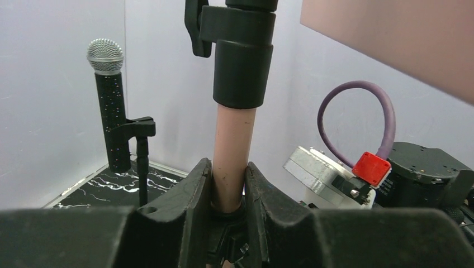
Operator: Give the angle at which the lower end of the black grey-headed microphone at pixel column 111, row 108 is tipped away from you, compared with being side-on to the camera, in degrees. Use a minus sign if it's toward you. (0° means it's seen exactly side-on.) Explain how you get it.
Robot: Ends: lower column 118, row 173; upper column 103, row 38
Axis, upper to lower (right, down, forward): (-0.11, 0.90, 0.42)
Result: 21
